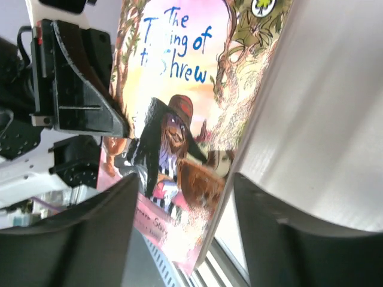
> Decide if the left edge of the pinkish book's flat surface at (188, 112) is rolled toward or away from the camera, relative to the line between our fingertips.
away
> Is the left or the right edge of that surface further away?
left
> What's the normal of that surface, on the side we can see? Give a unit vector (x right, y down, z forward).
x=-0.61, y=0.12, z=-0.78
